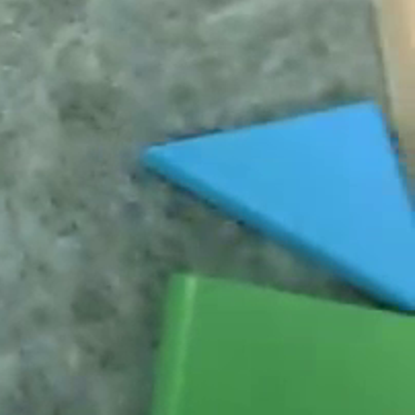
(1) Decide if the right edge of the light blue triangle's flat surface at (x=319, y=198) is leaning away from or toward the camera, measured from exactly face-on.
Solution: Away
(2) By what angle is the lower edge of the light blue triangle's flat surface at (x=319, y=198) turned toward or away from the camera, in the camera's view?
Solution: Toward by 6°
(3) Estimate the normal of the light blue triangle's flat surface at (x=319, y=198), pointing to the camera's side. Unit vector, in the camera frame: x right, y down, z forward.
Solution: (0.22, -0.08, -0.97)
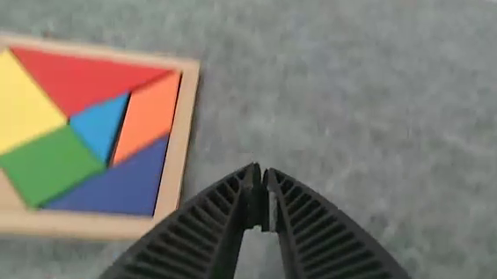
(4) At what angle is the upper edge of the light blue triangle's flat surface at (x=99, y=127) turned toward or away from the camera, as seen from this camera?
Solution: Away by 36°
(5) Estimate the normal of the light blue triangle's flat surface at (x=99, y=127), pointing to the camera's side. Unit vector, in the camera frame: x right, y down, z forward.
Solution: (0.16, -0.55, -0.82)
